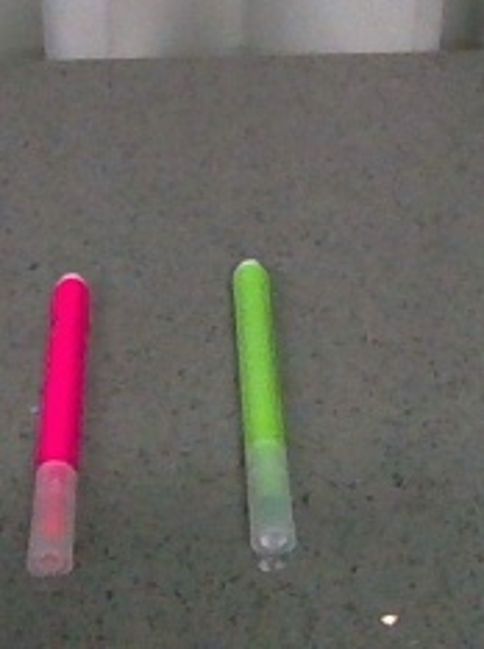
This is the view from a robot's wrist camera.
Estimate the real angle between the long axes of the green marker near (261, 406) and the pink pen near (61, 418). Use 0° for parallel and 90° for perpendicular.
1°.
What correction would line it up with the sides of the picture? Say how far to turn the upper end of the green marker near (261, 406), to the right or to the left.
Turn it 5° to the right.
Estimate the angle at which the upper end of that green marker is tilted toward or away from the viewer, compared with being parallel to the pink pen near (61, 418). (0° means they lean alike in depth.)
0°.
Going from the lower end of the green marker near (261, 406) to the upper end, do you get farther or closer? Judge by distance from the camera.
Farther.
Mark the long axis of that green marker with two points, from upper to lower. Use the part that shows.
(248, 260) and (275, 566)
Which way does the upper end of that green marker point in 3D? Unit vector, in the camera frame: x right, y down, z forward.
[-0.05, -0.75, 0.65]
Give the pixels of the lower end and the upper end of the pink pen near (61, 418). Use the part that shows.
(49, 575) and (72, 274)
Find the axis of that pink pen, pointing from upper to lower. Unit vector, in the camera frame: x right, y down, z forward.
[0.07, 0.76, -0.65]
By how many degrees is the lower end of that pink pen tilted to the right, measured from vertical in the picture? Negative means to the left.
-4
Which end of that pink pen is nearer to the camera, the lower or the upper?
The lower end.
